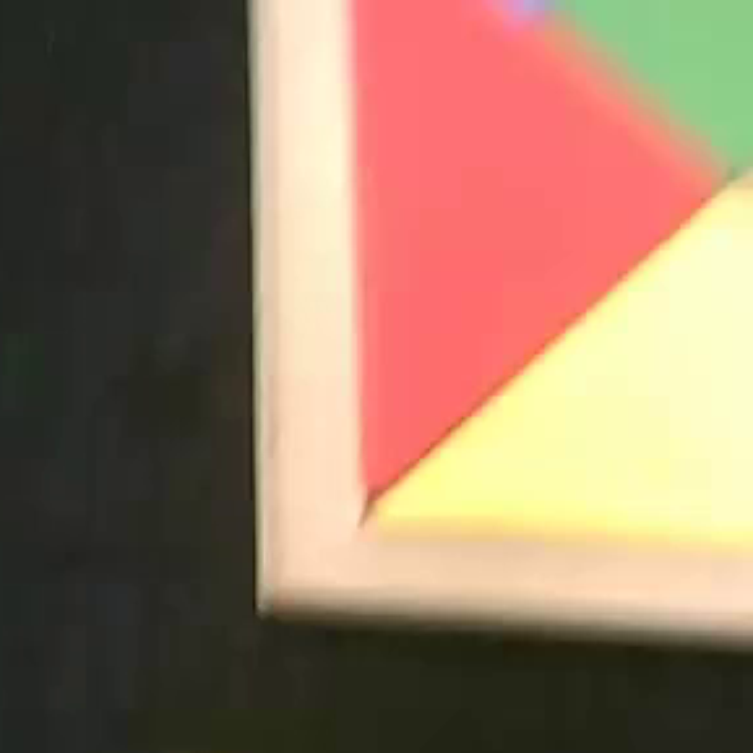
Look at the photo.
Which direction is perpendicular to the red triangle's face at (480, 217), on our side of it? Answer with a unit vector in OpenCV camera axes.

x=0.40, y=-0.31, z=-0.86

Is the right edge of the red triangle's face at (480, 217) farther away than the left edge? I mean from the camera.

yes

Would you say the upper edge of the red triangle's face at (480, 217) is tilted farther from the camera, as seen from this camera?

yes

